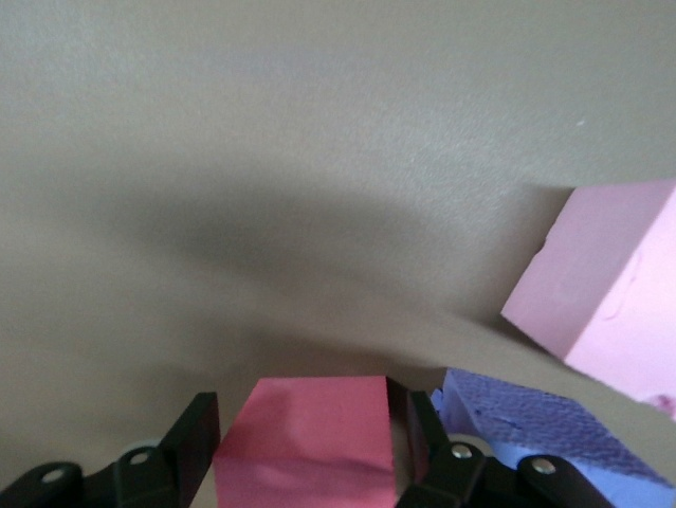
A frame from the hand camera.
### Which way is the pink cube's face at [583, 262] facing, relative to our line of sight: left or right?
Left.

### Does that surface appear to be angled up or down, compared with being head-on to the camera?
Up.

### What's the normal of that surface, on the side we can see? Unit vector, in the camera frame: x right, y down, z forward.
[-0.88, -0.47, -0.03]

